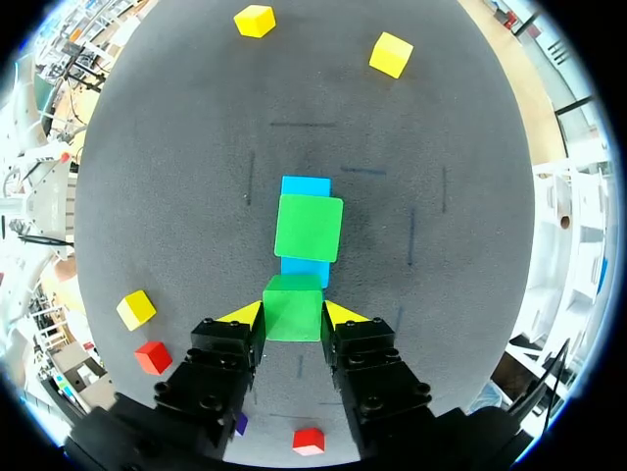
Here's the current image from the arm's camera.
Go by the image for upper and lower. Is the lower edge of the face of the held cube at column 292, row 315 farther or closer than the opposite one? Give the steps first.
Normal (right, down, forward): (0.05, 0.08, -1.00)
Result: Farther

